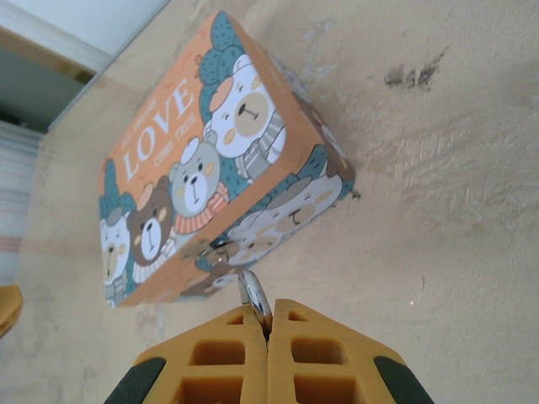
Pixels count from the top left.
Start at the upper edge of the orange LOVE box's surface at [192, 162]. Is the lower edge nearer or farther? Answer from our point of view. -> nearer
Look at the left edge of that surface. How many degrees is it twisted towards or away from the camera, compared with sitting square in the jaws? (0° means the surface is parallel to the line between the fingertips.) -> 40 deg away
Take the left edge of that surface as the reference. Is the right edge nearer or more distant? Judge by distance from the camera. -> nearer
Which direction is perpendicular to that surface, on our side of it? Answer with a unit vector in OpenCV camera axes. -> x=-0.65, y=-0.20, z=-0.73
